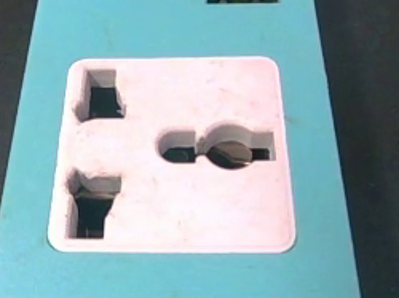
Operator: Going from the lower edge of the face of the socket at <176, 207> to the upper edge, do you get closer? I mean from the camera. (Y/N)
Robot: N
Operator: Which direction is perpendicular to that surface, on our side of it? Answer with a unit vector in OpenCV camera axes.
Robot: [0.01, -0.54, -0.84]
